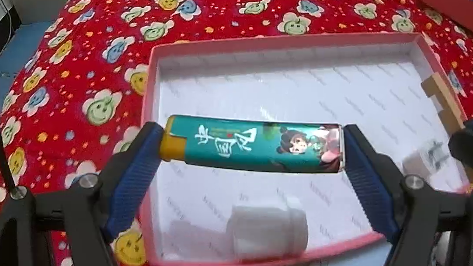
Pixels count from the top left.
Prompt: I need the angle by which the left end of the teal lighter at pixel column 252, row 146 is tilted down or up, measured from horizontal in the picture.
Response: 5° up

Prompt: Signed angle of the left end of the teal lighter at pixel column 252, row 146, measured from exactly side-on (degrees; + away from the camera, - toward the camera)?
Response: 5

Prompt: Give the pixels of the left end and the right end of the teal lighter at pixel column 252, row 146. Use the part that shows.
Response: column 161, row 134 and column 344, row 151

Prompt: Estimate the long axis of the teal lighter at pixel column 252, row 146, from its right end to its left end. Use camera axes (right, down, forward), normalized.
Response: x=-0.99, y=-0.10, z=0.14

